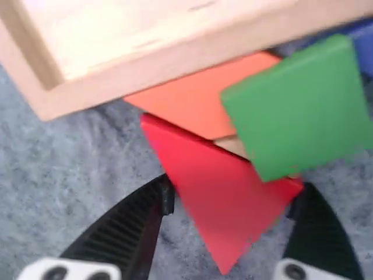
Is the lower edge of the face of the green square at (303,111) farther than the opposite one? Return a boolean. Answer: True
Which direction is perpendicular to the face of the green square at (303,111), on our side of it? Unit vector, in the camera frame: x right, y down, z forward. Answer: (-0.15, 0.50, -0.85)
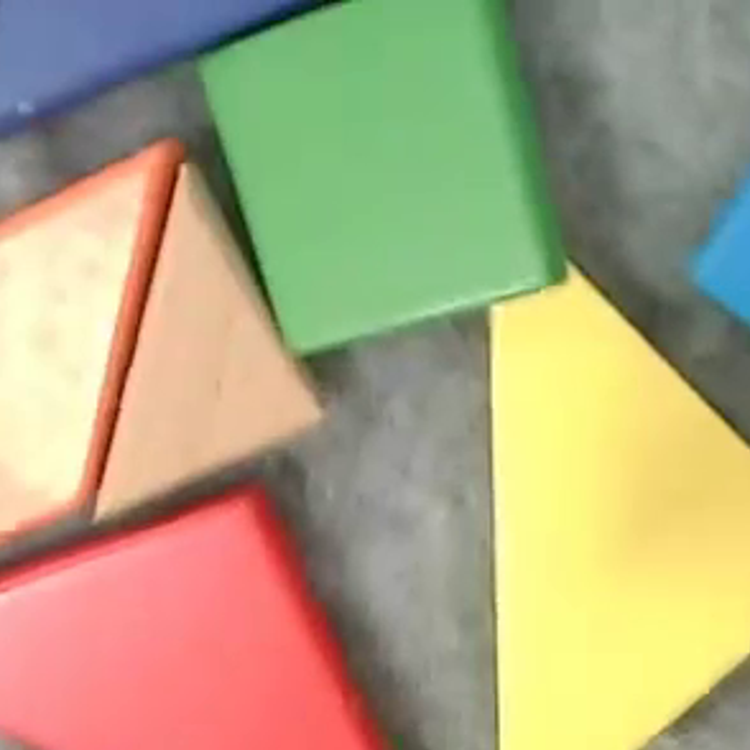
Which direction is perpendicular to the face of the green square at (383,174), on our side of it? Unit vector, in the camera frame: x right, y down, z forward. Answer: (-0.26, 0.16, -0.95)
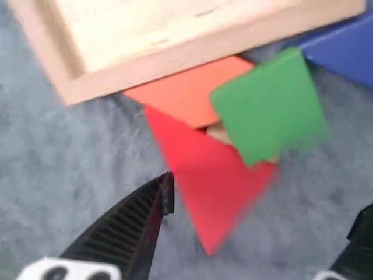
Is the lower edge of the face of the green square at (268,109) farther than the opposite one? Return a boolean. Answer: True
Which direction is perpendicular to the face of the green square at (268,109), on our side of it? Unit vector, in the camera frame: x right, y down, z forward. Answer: (-0.05, 0.43, -0.90)
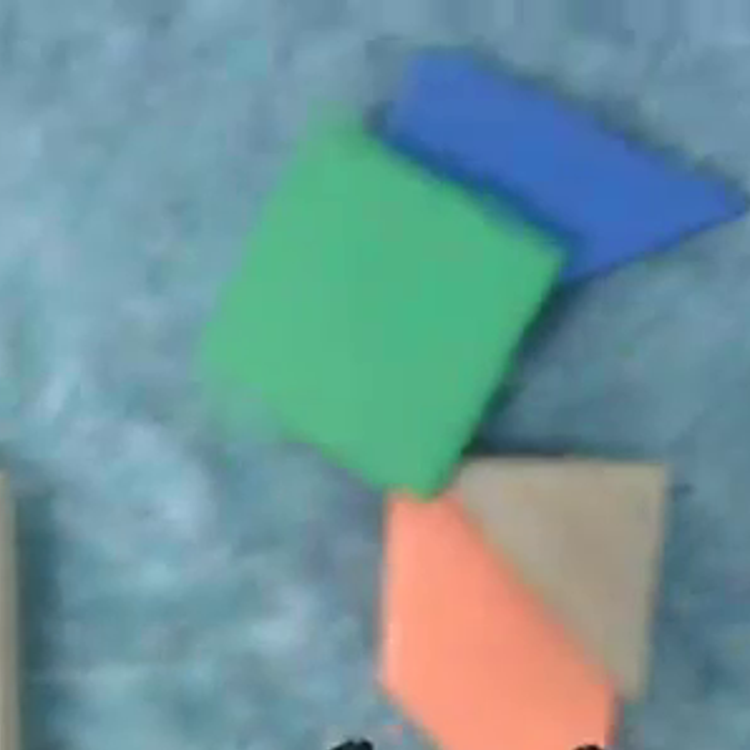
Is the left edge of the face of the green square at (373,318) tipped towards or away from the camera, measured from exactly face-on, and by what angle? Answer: 1° away from the camera.
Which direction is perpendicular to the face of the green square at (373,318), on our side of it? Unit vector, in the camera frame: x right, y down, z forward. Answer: (-0.01, 0.01, -1.00)
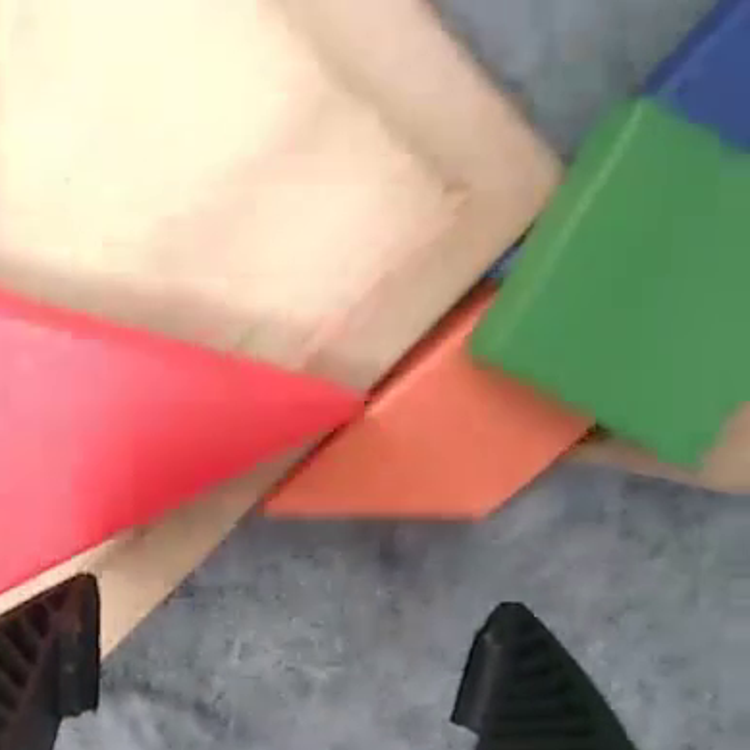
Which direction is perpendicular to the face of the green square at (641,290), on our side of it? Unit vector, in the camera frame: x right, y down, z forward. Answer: (0.24, 0.20, -0.95)
